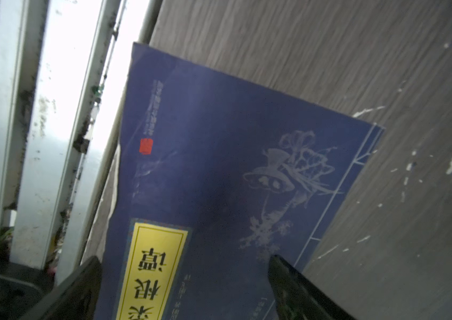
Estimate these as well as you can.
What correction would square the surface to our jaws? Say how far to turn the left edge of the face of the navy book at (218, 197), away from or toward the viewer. turn it 4 degrees away from the viewer
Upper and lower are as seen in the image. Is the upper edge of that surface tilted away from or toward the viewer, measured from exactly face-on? toward the viewer
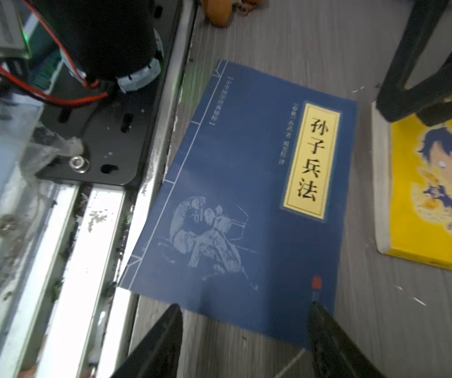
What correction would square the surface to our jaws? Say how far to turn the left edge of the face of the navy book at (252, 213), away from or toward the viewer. turn it 6 degrees away from the viewer
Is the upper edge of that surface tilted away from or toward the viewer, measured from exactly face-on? away from the viewer
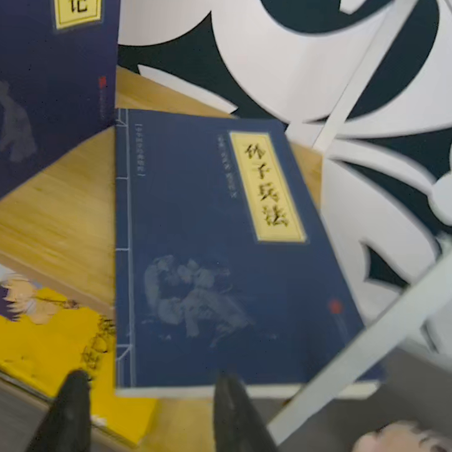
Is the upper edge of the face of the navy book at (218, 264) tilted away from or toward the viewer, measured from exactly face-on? away from the viewer
